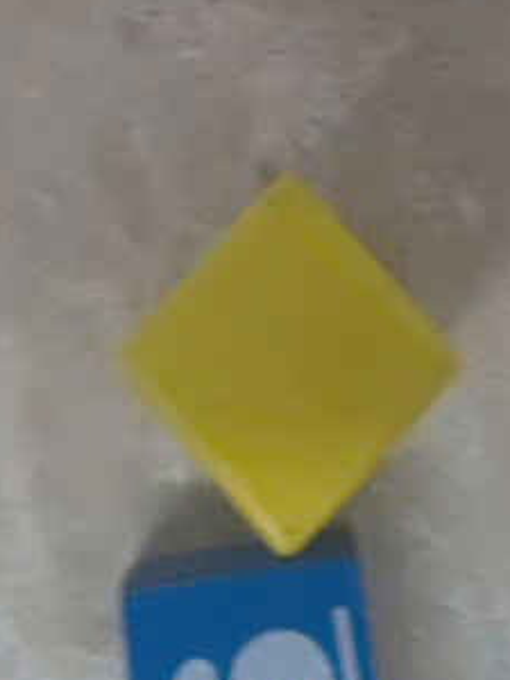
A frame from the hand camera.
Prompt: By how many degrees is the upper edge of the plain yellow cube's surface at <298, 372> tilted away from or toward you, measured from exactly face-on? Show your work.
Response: Normal (right, down, forward): [-0.06, 0.08, -1.00]
Result: 6 degrees toward me

